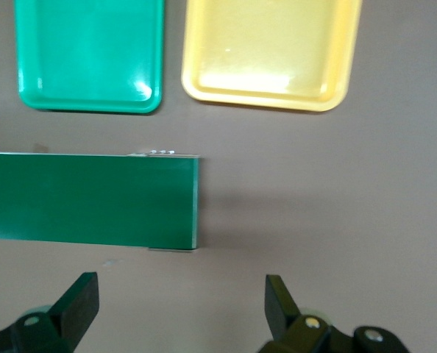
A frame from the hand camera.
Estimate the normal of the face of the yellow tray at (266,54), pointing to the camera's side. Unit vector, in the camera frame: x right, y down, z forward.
x=-0.03, y=0.15, z=-0.99
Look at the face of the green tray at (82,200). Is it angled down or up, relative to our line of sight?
Down.
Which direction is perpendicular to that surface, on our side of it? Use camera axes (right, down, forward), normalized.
x=-0.01, y=0.13, z=-0.99
